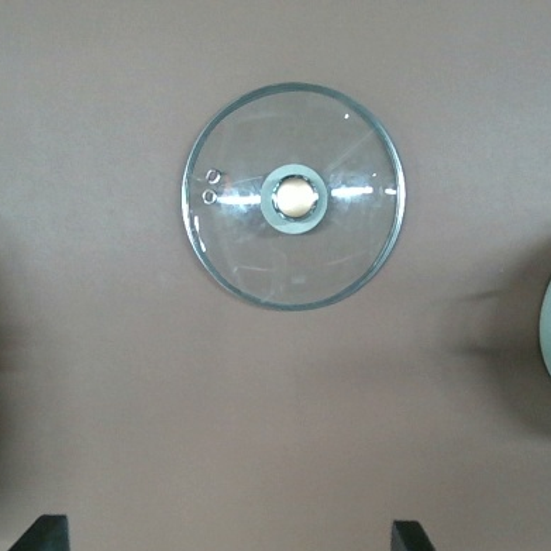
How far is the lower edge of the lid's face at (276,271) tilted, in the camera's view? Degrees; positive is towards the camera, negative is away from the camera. -4
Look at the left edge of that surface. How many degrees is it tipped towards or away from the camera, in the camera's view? 3 degrees towards
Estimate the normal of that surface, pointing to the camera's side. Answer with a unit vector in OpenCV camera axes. [0.04, 0.07, -1.00]
